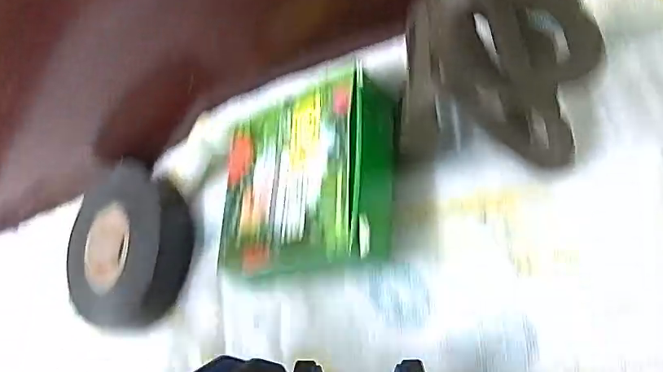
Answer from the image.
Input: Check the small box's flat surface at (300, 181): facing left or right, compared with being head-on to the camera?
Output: Left
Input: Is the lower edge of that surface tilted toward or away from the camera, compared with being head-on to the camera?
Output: Toward
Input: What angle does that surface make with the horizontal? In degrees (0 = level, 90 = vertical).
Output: 17 degrees
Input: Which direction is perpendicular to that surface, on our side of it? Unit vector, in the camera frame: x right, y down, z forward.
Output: [-0.66, -0.15, -0.74]
